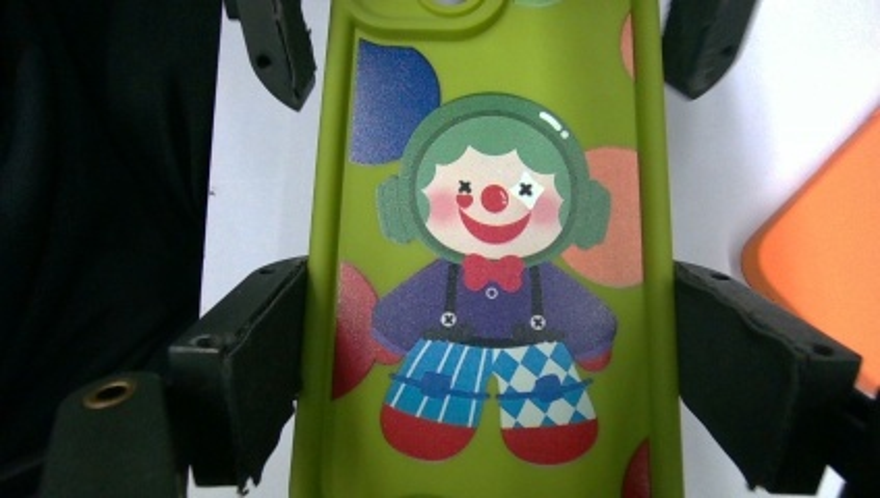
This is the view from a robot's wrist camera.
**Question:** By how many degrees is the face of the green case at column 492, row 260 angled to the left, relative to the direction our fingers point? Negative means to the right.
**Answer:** 2

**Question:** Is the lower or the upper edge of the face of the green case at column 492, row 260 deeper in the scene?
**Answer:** Upper.

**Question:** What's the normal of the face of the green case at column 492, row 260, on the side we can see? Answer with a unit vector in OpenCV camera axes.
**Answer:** (-0.02, -0.17, -0.99)

